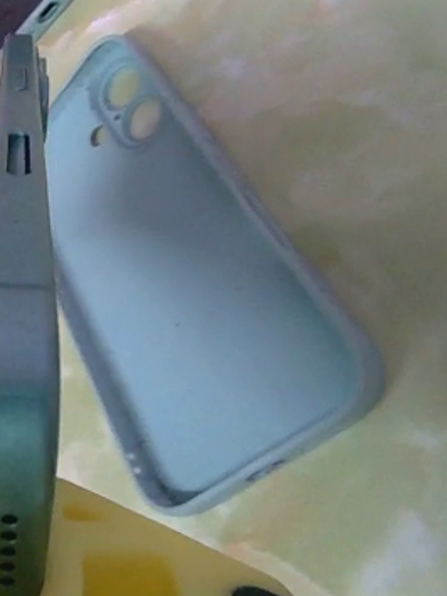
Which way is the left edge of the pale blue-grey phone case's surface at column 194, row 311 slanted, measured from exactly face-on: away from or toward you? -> Away from me.
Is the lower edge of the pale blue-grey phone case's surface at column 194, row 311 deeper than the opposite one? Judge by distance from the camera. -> No.
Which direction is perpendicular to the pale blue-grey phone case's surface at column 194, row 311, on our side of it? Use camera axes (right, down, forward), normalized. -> x=-0.54, y=-0.15, z=-0.83
